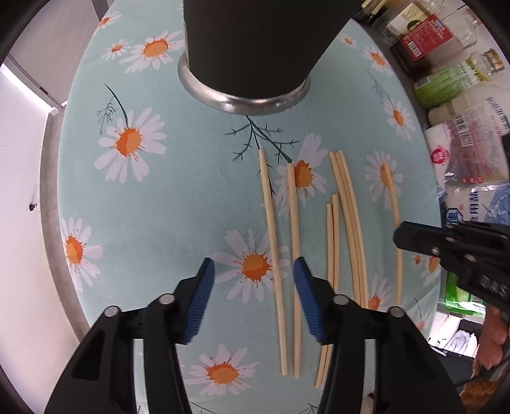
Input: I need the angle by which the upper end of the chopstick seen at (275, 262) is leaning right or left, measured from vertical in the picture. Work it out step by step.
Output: Ends: upper (261, 148); lower (285, 375)
Result: left by 6 degrees
